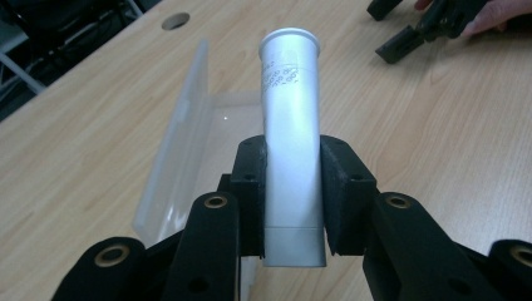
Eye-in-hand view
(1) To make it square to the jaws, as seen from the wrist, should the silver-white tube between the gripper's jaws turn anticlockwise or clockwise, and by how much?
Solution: turn it clockwise by 1°
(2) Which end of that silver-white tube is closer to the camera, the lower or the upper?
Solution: the lower end
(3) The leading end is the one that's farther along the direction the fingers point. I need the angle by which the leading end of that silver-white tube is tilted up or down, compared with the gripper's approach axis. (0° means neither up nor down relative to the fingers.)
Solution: up by 54°
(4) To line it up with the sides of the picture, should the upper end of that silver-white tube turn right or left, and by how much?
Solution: turn it right by 2°
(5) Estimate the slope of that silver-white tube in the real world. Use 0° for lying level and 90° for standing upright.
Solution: 16°
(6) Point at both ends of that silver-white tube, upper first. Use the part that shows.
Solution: 286,28 and 296,266
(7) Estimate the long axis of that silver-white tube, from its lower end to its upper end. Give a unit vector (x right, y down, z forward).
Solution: x=-0.01, y=-0.95, z=0.31
